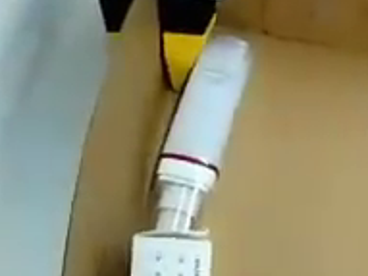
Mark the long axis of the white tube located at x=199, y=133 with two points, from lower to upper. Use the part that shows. x=168, y=232 and x=234, y=37
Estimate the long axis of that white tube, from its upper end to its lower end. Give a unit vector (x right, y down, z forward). (-0.30, 0.88, -0.36)
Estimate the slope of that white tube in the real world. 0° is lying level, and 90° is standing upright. 4 degrees
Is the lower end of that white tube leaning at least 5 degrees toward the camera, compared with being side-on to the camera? yes
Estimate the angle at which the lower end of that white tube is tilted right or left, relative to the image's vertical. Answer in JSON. {"direction": "left", "degrees": 19}
